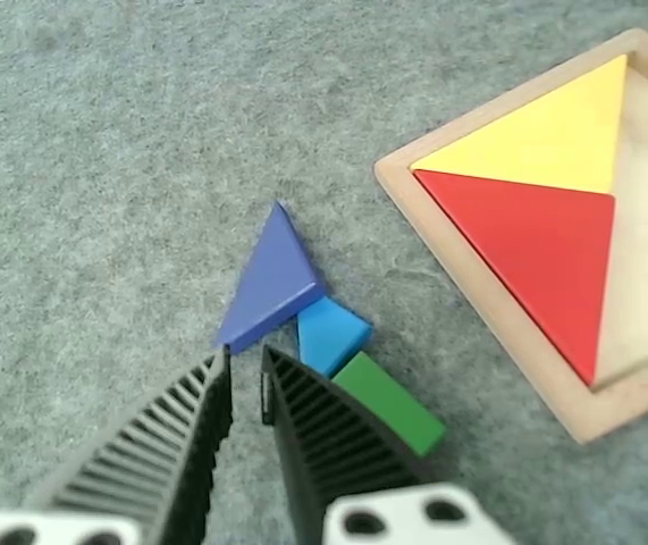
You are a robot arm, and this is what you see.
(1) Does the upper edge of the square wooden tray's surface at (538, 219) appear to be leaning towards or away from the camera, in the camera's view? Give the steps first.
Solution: Normal (right, down, forward): [-0.18, -0.48, -0.86]
Result: away from the camera
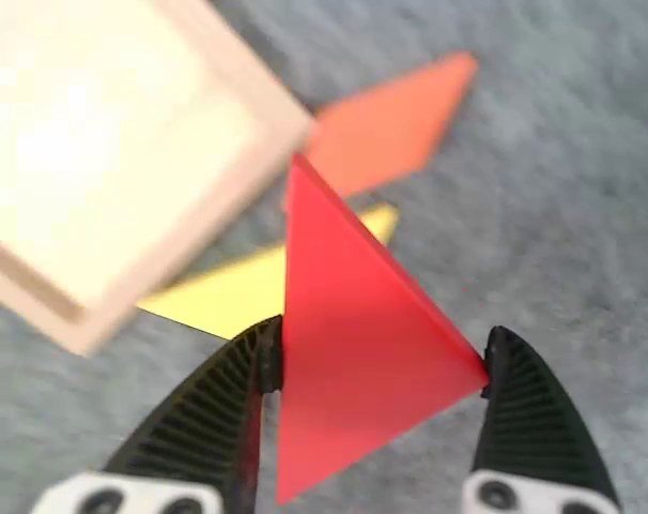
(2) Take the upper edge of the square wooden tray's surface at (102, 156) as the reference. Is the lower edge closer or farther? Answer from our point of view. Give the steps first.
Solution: Normal (right, down, forward): [-0.01, 0.34, -0.94]
Result: farther
